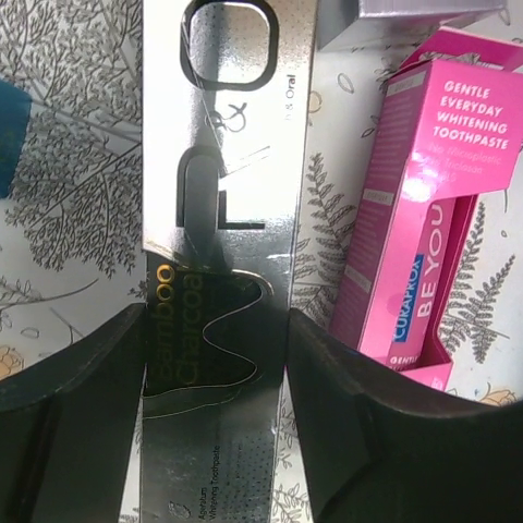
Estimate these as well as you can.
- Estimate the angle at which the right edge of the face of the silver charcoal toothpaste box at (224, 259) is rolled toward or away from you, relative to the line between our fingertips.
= 0 deg.
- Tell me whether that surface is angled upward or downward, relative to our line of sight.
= Downward.
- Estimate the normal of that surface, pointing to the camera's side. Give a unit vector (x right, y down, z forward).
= (0.09, 0.21, -0.97)
